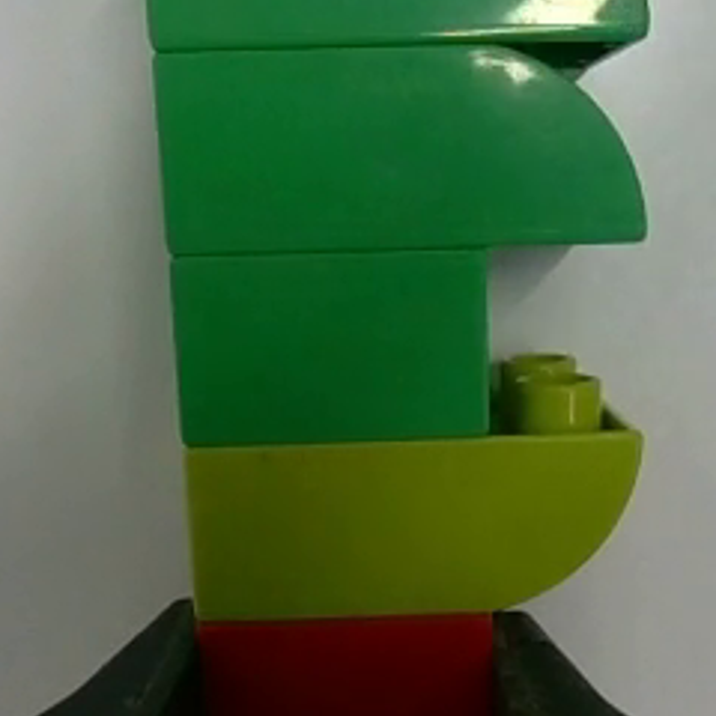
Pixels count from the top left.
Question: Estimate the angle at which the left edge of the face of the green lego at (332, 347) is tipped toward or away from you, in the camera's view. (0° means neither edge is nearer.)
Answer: away by 1°

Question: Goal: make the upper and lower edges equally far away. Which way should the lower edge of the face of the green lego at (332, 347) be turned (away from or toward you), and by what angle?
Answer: turn it toward me by 10°

